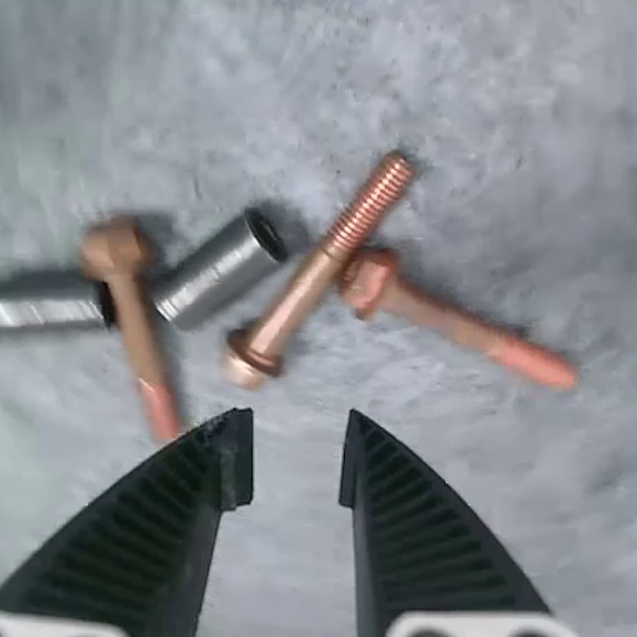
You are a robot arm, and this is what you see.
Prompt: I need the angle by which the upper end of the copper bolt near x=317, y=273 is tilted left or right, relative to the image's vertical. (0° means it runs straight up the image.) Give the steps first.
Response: Ends: upper x=406, y=159; lower x=232, y=382
Result: Right by 38°

